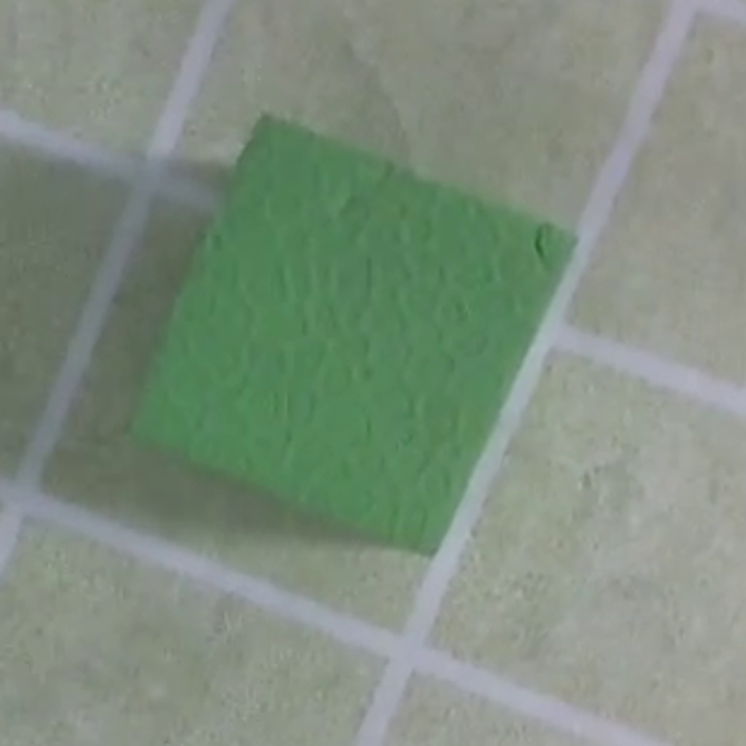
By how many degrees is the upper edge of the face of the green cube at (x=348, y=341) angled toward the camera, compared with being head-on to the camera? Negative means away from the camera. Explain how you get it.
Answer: Normal (right, down, forward): [0.03, -0.10, -0.99]
Result: -6
